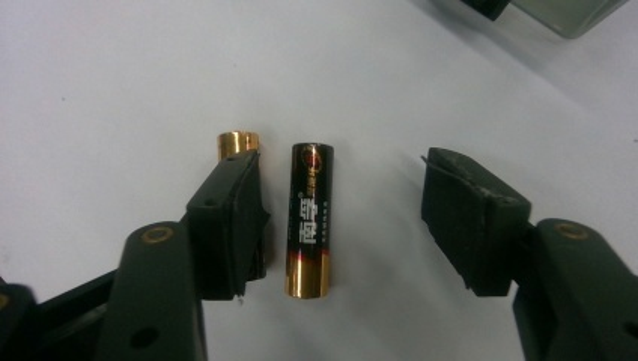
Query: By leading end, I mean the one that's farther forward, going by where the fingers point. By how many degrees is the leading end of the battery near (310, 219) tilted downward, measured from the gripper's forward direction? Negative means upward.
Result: -71
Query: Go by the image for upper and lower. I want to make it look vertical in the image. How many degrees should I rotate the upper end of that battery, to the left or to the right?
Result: Turn it 2 deg left
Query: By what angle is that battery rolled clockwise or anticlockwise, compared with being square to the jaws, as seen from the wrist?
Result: 2 deg clockwise
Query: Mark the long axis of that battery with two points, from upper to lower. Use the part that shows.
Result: (313, 143) and (307, 298)
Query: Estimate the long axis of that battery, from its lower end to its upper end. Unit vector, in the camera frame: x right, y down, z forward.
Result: [0.04, -1.00, 0.02]
